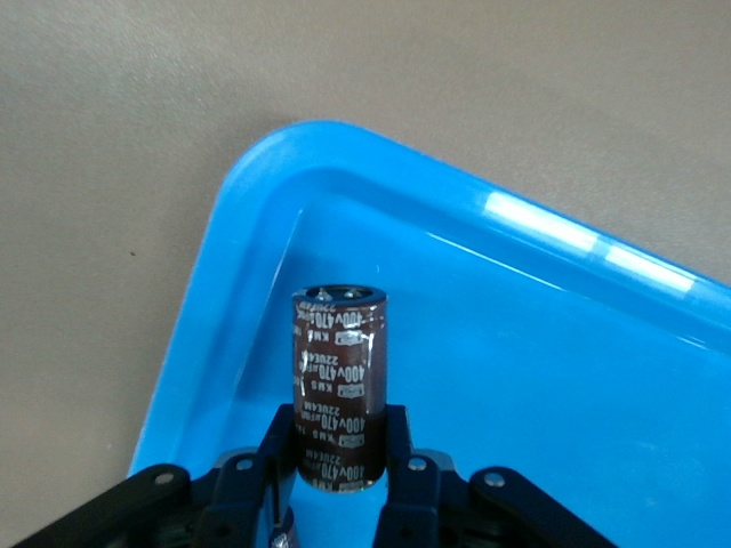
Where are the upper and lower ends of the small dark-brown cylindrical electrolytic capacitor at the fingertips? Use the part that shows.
column 337, row 285 and column 342, row 491

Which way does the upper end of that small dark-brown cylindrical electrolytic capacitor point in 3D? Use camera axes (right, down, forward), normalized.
(-0.01, -0.99, -0.14)

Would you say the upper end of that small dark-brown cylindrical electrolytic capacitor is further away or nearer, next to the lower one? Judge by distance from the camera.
nearer

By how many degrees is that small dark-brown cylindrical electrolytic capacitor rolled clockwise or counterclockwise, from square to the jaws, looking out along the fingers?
0 degrees

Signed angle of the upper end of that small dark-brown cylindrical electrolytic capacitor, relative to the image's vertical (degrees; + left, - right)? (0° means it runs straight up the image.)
1

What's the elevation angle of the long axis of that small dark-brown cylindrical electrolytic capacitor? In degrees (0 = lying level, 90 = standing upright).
5 degrees

